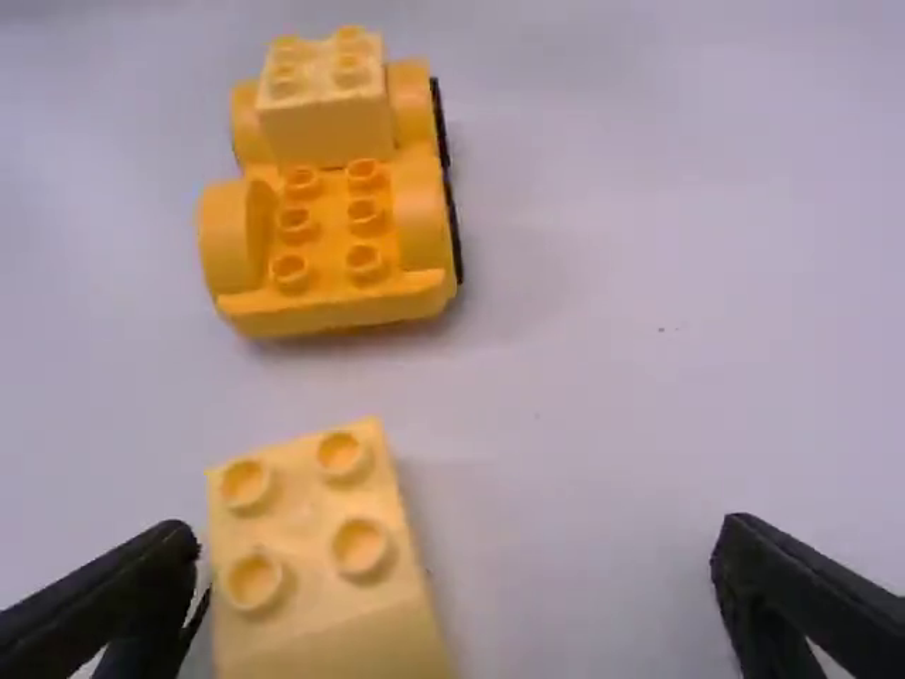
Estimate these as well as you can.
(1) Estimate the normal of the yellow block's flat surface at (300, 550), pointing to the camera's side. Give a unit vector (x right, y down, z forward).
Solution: x=-0.07, y=-0.63, z=-0.77
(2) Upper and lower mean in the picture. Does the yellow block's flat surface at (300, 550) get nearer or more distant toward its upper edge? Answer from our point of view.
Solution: more distant
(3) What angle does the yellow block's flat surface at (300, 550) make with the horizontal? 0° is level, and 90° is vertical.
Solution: 2 deg
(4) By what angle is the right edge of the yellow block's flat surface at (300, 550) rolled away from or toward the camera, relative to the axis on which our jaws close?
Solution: toward the camera by 3 deg
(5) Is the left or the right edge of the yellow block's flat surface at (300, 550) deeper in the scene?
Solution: the left edge
